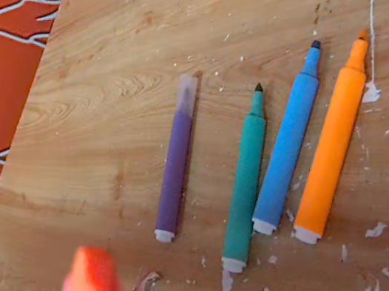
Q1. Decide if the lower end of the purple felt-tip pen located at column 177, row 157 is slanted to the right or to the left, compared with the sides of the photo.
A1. left

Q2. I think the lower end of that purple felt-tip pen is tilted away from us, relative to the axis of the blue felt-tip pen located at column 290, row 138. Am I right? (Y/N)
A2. N

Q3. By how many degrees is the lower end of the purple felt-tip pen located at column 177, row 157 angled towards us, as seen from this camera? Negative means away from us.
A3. 22

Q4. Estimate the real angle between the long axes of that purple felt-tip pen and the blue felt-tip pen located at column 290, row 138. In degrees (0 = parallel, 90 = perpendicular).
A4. 17 degrees

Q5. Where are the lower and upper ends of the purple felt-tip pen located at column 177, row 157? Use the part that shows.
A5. column 165, row 242 and column 190, row 74

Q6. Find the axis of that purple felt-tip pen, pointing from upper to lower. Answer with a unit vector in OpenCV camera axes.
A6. (-0.14, 0.91, -0.40)

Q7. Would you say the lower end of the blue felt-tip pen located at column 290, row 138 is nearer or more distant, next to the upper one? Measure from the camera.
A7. nearer

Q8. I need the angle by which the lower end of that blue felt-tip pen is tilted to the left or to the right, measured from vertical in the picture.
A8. left by 17 degrees

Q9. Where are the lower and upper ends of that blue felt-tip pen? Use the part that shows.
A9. column 261, row 233 and column 319, row 41

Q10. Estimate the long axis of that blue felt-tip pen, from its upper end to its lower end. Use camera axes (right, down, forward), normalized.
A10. (-0.33, 0.93, -0.18)

